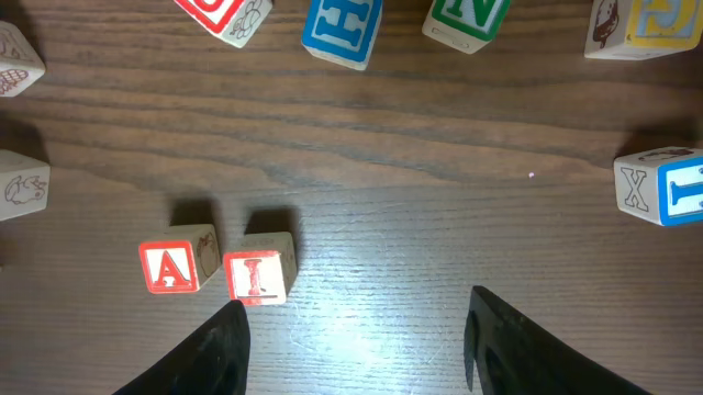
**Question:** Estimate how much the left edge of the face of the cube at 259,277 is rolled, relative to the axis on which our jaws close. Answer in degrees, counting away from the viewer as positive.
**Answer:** 4

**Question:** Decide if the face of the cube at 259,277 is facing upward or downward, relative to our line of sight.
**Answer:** Downward

